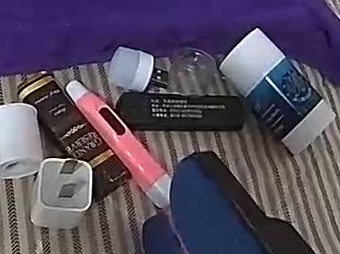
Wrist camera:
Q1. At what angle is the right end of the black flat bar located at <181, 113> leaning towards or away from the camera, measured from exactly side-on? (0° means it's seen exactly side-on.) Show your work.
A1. Ends: right <248, 116>; left <113, 109>
Axis, left to right (right, down, forward): [0.93, 0.07, 0.36]
Result: 22 degrees away from the camera

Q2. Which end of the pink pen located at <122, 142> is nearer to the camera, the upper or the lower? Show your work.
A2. Ends: upper <71, 82>; lower <172, 201>
Axis, lower to upper (right, down, forward): [-0.67, -0.73, 0.14]
Result: the lower end

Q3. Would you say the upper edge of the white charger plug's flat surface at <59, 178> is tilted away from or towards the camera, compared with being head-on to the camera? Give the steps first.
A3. Normal (right, down, forward): [0.29, -0.40, -0.87]
Result: away from the camera

